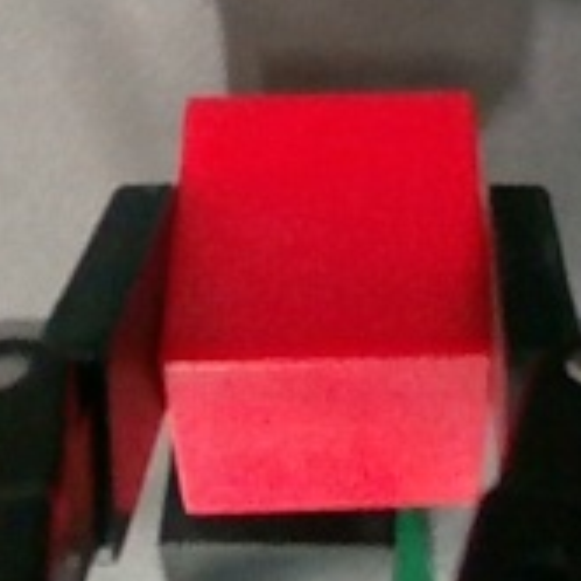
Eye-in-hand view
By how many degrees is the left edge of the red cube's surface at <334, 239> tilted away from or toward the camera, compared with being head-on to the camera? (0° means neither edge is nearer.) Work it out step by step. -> Normal (right, down, forward): x=-0.05, y=-0.46, z=-0.89
Result: 1° away.
